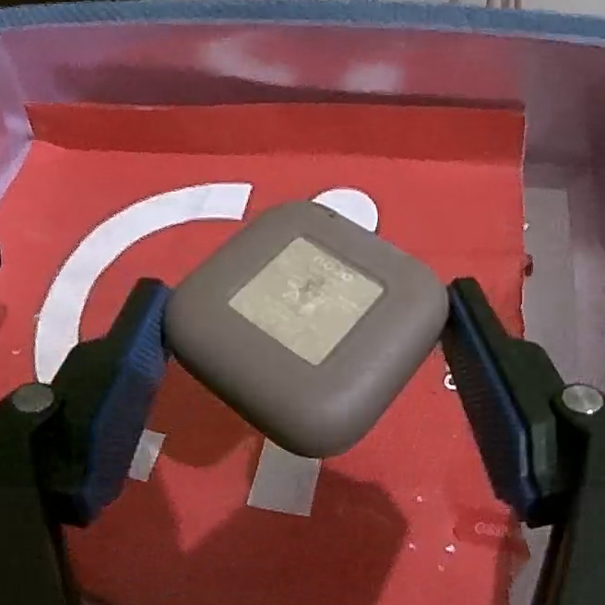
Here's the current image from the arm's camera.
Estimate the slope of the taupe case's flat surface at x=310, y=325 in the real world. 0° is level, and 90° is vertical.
6°

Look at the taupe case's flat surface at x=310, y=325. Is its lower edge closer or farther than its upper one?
closer

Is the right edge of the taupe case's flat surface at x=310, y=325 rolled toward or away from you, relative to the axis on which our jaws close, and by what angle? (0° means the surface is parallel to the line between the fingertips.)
1° toward

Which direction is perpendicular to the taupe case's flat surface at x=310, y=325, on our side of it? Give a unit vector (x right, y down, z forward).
[-0.02, -0.52, -0.85]

